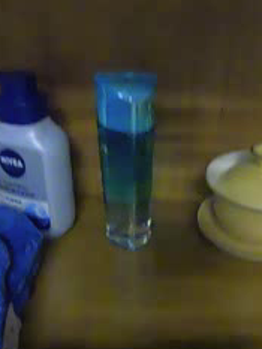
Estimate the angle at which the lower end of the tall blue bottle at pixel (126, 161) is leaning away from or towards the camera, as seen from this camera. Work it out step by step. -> Ends: lower (132, 250); upper (123, 71)
Axis, upper to lower (right, down, forward): (0.04, 0.88, 0.47)
Result: Away by 28°.
